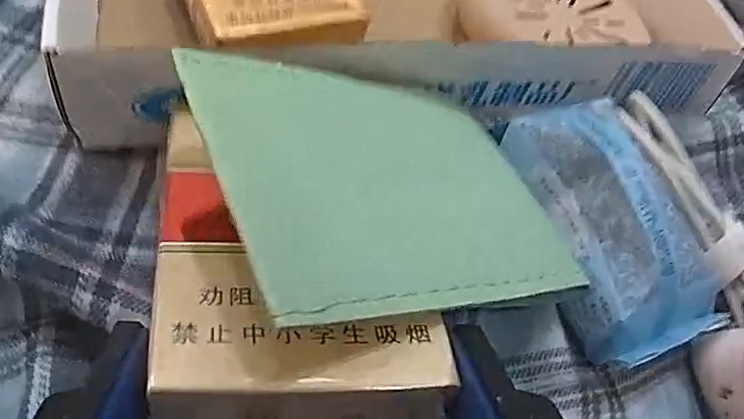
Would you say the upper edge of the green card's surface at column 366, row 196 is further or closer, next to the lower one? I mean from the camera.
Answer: Further
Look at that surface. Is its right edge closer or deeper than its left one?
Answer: Deeper
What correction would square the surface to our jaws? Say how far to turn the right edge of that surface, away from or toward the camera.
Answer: Turn it toward the camera by 22 deg
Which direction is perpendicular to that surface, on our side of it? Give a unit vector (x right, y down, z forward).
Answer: (0.47, -0.64, -0.60)
